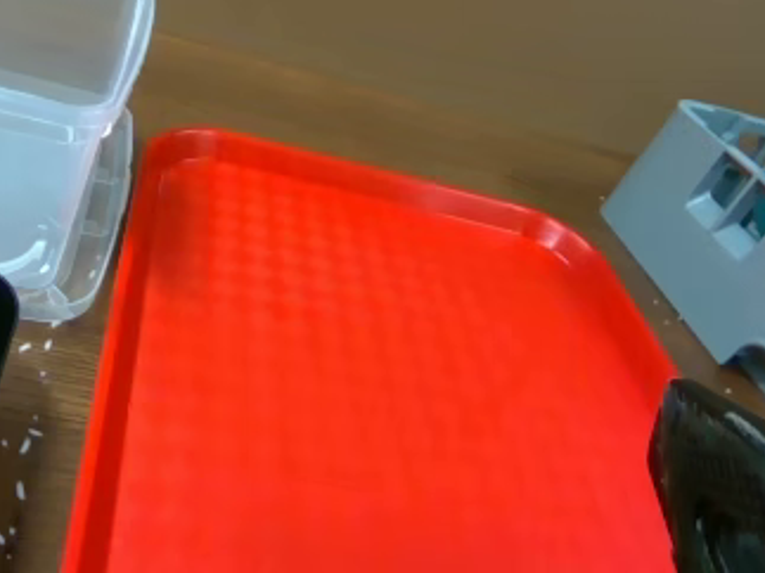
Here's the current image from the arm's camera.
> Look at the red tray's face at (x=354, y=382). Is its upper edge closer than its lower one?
no
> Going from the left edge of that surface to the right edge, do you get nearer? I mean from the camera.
no
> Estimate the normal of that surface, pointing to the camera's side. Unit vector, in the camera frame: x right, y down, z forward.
x=0.38, y=-0.72, z=-0.58
